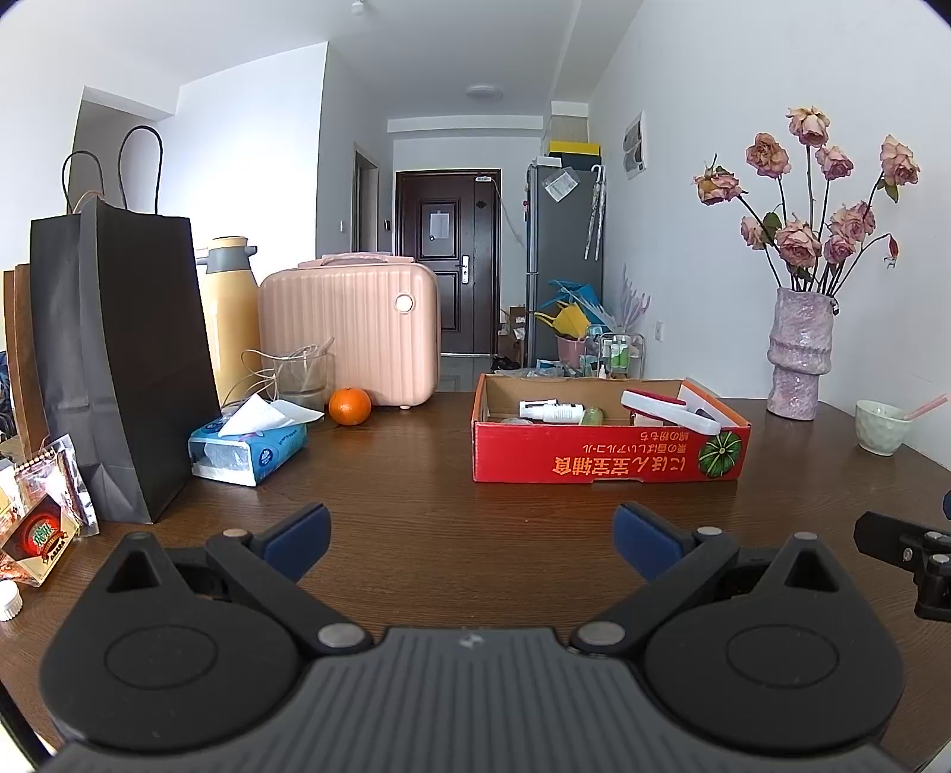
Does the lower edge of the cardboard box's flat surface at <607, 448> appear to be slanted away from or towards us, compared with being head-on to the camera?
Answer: Away
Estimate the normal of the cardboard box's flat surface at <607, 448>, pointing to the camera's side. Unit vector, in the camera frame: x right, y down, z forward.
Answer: (-0.05, 0.30, -0.95)
